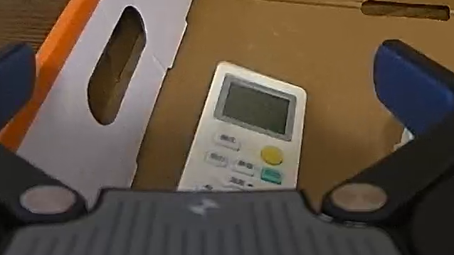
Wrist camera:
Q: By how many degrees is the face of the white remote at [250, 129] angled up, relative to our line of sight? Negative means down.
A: 42
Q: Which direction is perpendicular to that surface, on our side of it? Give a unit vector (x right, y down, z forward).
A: [0.07, -0.67, -0.74]
